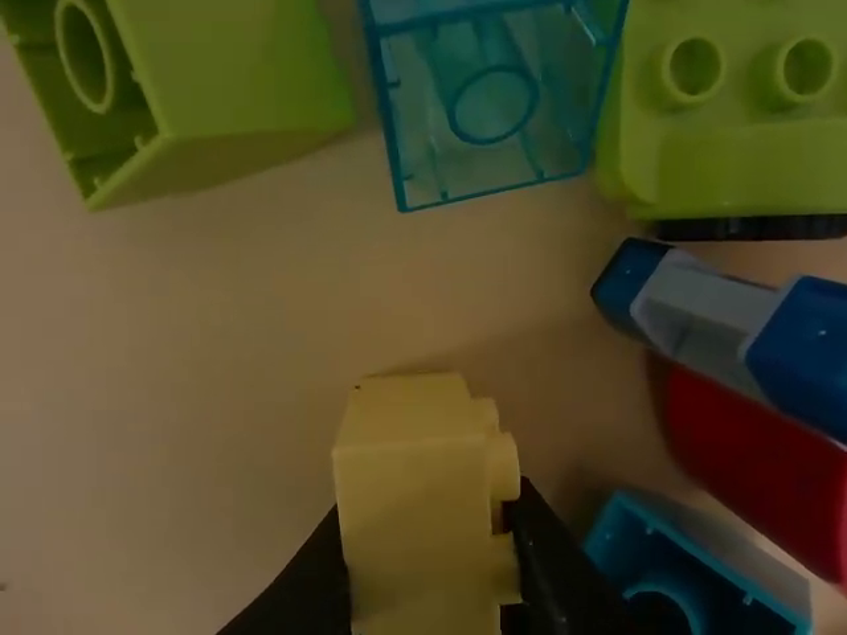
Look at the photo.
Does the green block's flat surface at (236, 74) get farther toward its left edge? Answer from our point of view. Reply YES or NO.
NO

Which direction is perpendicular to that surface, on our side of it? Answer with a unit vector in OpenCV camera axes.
[0.75, 0.02, -0.66]

